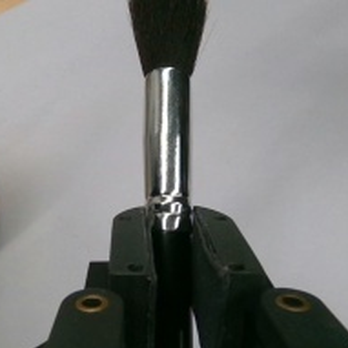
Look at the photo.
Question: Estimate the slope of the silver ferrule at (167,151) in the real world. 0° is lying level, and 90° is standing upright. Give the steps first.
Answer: Ends: upper (166,67); lower (168,230)
Axis, lower to upper (right, down, forward): (-0.02, -0.96, 0.27)
Up: (0.06, -0.65, -0.76)
Result: 25 degrees

